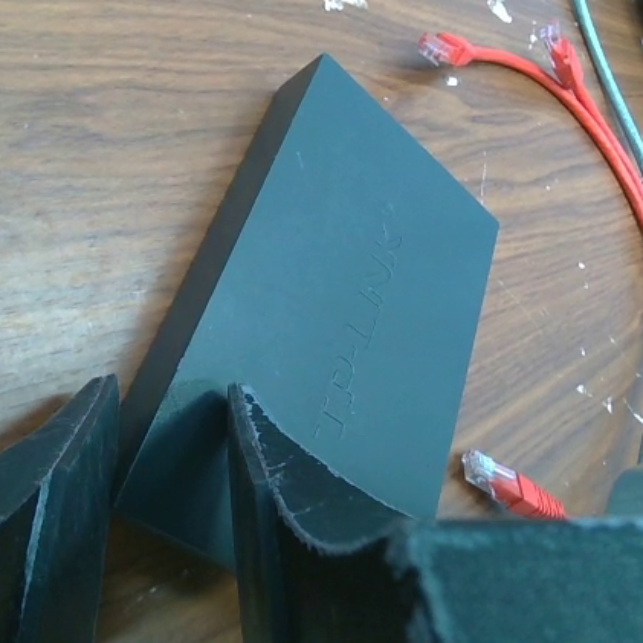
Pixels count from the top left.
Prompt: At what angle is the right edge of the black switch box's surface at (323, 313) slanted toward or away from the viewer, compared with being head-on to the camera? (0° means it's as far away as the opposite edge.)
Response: away from the viewer by 42°

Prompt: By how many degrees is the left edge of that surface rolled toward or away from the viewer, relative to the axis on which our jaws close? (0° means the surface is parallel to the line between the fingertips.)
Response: toward the viewer by 29°

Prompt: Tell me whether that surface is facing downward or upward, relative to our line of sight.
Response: upward

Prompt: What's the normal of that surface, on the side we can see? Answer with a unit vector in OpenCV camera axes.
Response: (0.65, -0.17, -0.74)

